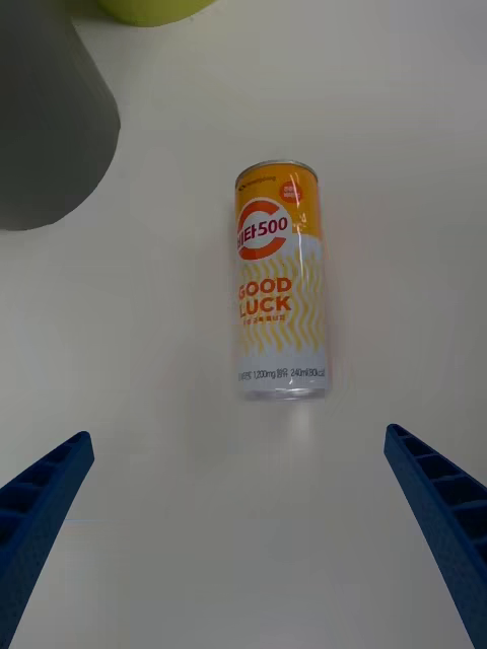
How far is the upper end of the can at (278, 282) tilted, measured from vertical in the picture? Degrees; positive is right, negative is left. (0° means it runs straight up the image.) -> -1
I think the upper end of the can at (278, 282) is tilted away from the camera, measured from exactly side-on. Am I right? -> Yes
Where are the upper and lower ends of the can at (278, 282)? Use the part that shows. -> (276, 160) and (280, 398)
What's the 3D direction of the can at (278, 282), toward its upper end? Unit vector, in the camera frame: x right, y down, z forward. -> x=0.00, y=-0.98, z=0.22
